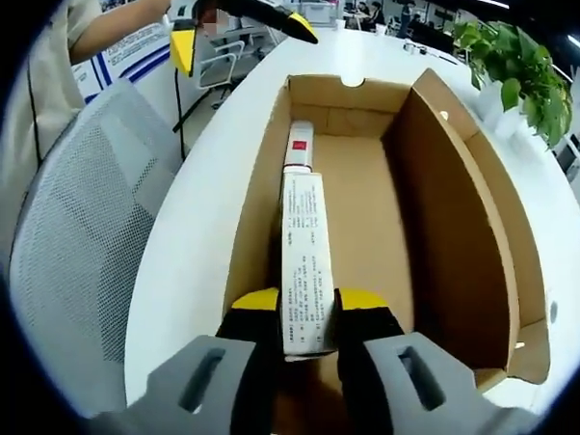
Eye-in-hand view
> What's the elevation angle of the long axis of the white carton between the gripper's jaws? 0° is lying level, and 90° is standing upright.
3°.
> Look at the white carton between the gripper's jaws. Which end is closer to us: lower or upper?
The lower end.
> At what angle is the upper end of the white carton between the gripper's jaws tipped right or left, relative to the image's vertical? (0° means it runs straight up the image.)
2° left.
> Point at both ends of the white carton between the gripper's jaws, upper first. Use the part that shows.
column 303, row 172 and column 309, row 360
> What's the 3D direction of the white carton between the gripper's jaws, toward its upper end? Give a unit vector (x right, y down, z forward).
(0.02, -0.84, 0.55)
